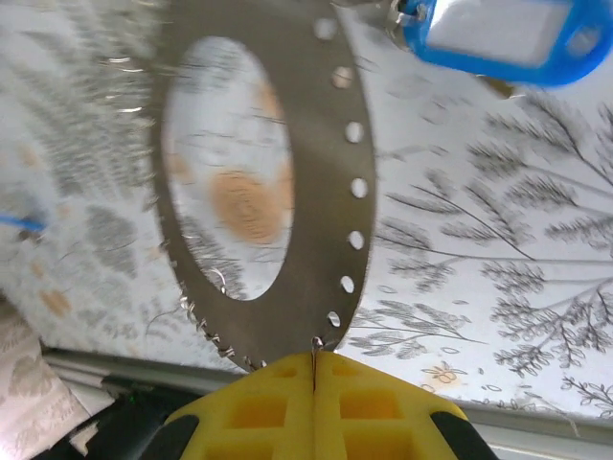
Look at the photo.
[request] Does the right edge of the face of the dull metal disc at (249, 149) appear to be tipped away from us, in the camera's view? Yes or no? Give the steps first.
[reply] Normal (right, down, forward): [-0.51, 0.48, -0.71]
Result: No.
